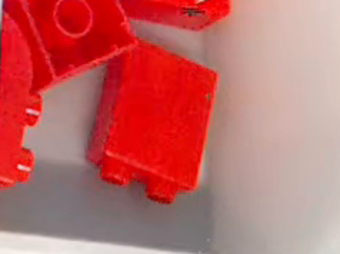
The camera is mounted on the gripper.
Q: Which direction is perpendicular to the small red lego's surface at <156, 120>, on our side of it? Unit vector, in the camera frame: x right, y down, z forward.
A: x=0.46, y=-0.14, z=-0.88
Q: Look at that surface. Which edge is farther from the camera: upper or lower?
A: upper
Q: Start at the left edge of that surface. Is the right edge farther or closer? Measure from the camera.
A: farther
